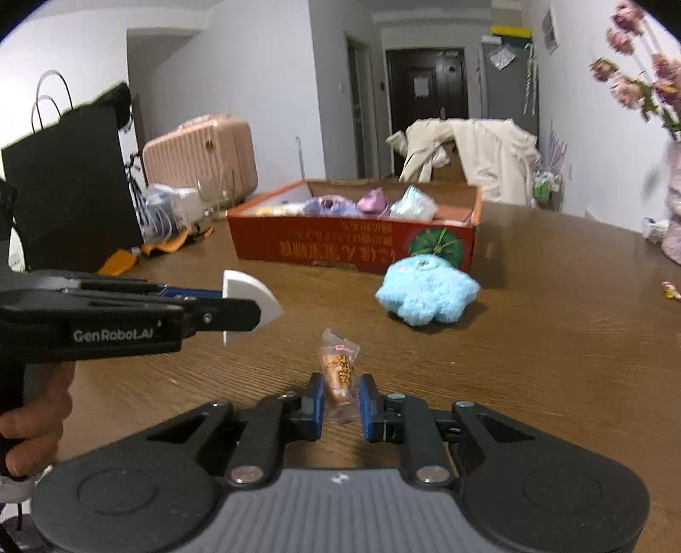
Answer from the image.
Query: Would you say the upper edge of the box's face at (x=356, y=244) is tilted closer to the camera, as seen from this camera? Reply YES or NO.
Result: YES
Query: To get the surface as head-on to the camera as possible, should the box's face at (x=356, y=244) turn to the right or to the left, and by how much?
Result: Turn it right by 24 degrees.
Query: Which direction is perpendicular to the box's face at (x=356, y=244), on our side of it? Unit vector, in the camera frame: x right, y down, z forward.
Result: [-0.40, 0.51, -0.76]
